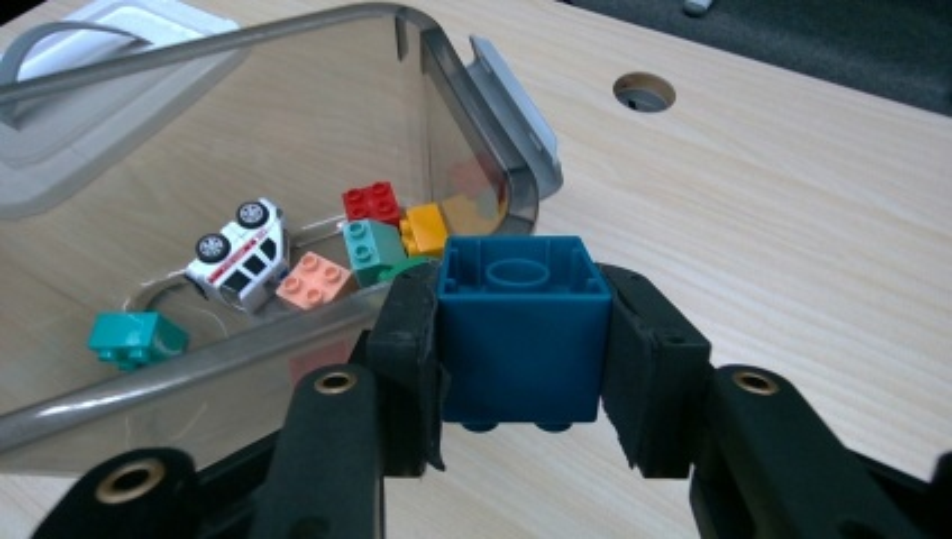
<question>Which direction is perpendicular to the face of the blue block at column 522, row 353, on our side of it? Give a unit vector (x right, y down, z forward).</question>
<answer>[-0.06, 0.30, -0.95]</answer>
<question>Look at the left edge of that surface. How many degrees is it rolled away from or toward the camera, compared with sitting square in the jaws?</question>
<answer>4 deg away from the camera</answer>
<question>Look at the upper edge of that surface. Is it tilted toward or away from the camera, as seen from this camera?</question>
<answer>toward the camera</answer>
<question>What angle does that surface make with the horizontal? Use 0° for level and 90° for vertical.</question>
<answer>49 deg</answer>
